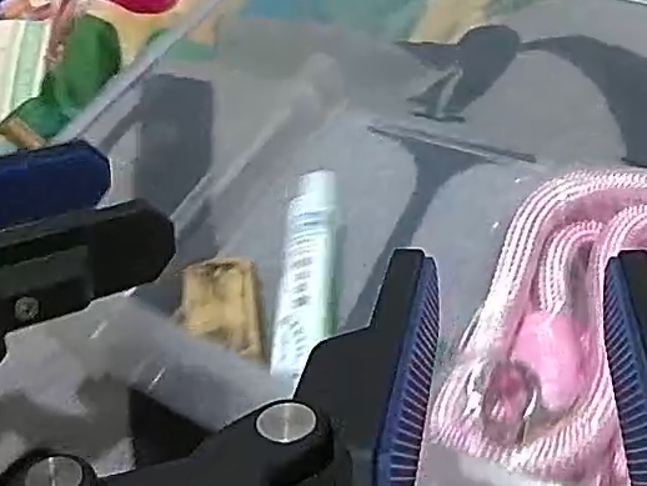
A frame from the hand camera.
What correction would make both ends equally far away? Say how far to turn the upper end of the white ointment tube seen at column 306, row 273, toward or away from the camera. Turn it 32° toward the camera.
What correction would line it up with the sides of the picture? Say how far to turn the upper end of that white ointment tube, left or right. Turn it 6° left.
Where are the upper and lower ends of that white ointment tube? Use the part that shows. column 319, row 169 and column 296, row 378
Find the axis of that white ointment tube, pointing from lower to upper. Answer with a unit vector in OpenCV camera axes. [0.09, -0.83, 0.55]
